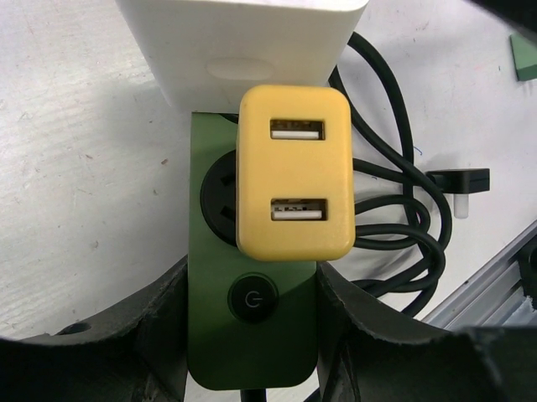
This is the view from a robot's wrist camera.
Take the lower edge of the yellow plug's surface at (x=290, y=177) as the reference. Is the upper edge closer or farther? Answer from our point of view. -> Farther.
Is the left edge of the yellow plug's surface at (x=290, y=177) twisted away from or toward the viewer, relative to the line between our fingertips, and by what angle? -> Toward by 4 degrees.
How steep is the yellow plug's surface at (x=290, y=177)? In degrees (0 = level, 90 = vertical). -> 24 degrees.
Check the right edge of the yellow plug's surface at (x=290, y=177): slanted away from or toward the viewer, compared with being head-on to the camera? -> Away.
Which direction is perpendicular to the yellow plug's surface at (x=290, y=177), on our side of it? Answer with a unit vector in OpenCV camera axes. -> (0.07, -0.08, -0.99)
